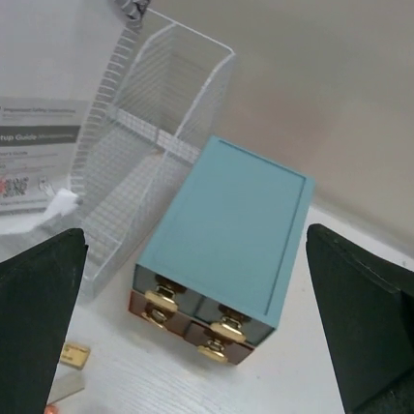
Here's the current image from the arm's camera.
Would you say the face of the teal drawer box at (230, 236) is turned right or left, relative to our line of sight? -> right
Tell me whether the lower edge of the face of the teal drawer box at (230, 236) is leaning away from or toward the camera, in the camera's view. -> toward
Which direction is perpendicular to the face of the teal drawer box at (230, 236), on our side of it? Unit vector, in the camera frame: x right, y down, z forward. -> [0.21, -0.58, -0.79]
